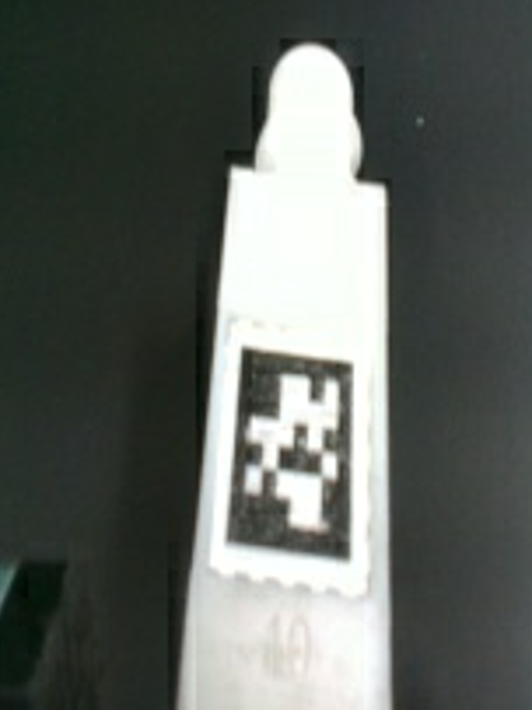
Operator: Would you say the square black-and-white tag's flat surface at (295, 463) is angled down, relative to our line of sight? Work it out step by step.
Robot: Normal (right, down, forward): [-0.03, -0.49, -0.87]
Result: No.
